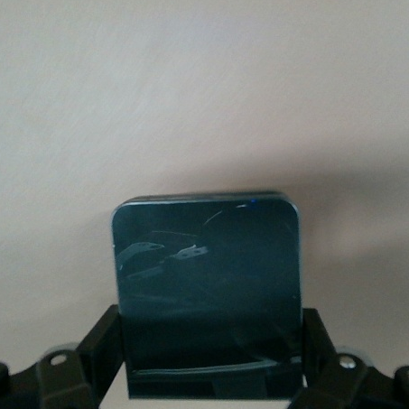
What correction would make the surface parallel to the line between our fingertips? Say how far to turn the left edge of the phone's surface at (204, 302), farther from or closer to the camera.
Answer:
Turn it closer to the camera by 2°.
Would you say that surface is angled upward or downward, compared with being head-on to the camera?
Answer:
Down.
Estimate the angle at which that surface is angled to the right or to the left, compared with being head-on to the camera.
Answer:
Left by 7°.
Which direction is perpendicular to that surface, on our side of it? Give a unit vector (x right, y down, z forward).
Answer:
(-0.12, 0.08, -0.99)
